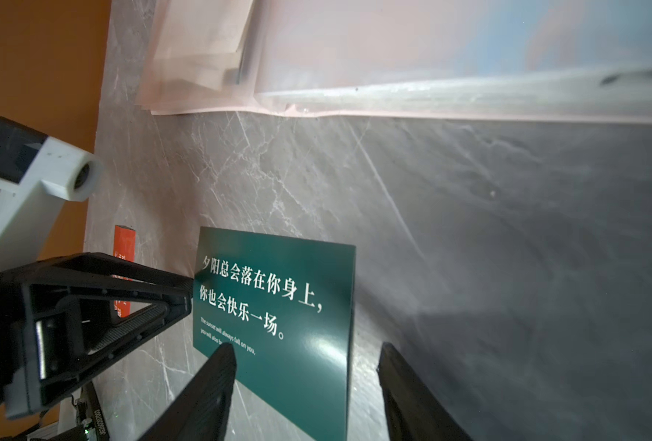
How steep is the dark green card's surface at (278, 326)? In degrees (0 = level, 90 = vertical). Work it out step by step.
Normal (right, down, forward): (-0.56, -0.04, -0.83)
Up: (-0.56, -0.04, -0.82)
Result: 0 degrees.
